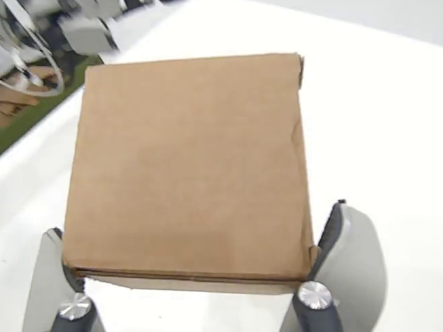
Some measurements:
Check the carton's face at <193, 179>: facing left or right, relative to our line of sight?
left
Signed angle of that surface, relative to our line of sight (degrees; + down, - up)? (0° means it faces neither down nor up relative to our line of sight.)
-24
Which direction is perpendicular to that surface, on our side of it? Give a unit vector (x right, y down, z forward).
(-0.07, -0.43, -0.90)
